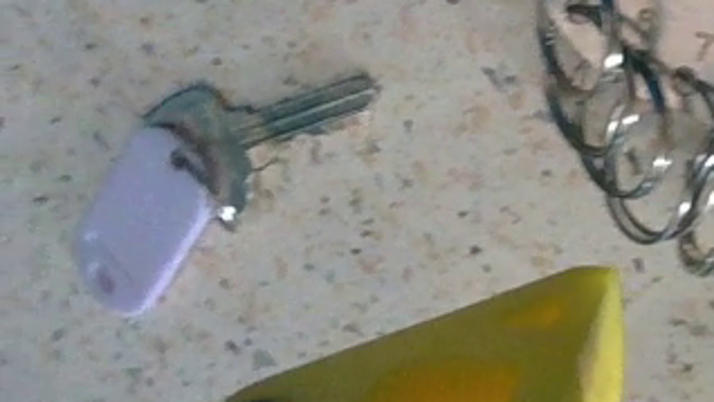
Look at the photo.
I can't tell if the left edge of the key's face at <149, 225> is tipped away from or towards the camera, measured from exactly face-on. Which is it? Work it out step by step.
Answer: Normal (right, down, forward): [-0.63, 0.43, -0.65]
Result: away from the camera
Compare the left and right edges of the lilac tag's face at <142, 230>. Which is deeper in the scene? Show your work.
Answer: Normal (right, down, forward): [-0.63, 0.43, -0.65]
Result: the left edge
